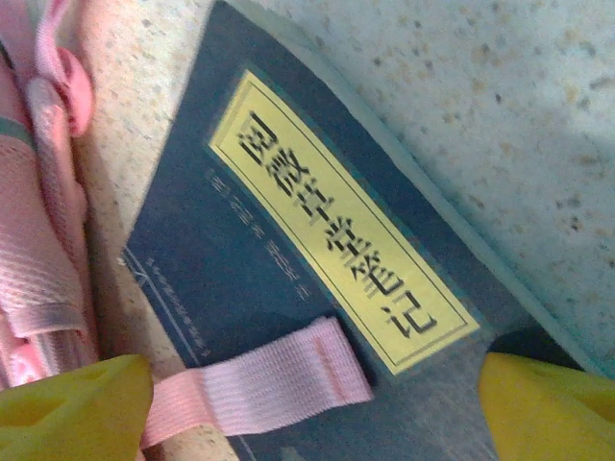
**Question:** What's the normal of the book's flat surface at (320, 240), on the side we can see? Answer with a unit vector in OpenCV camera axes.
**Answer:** x=-0.55, y=0.20, z=-0.81

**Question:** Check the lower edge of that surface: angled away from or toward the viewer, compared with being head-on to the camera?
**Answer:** Away.

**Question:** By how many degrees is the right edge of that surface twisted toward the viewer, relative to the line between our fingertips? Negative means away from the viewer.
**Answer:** 33

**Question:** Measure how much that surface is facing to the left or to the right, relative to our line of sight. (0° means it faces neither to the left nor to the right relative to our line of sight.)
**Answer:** Left by 32°.

